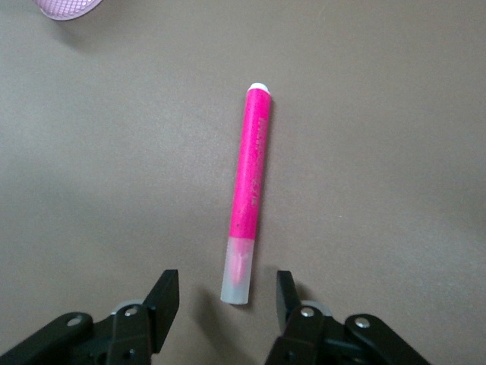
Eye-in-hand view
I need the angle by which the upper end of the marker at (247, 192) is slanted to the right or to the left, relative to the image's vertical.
right by 8°
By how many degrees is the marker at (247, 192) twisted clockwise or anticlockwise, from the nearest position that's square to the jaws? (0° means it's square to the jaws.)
clockwise by 9°
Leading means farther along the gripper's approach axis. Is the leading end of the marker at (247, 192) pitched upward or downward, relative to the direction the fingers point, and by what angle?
up by 74°
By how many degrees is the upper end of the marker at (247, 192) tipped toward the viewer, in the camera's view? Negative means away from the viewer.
-11
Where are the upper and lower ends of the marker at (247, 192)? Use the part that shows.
(261, 83) and (232, 304)
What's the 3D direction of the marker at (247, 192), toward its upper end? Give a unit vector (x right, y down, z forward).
x=0.13, y=-0.97, z=0.20
